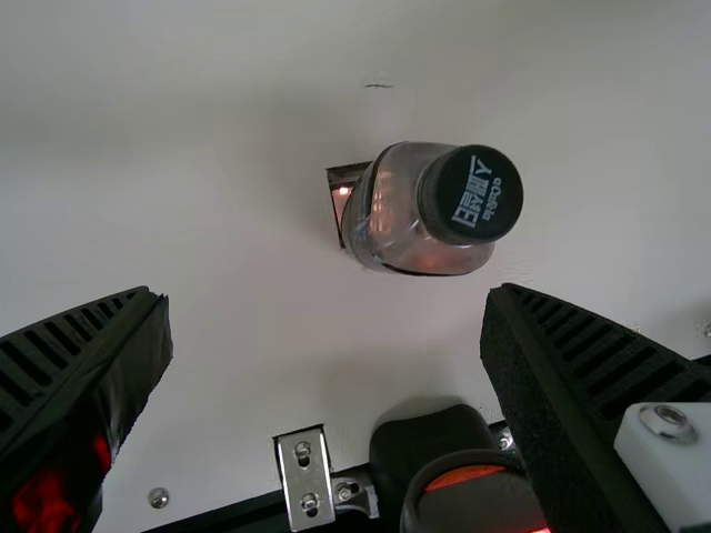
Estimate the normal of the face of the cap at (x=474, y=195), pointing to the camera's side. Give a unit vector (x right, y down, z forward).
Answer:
x=0.18, y=0.01, z=-0.98
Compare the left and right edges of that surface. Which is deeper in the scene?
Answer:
right
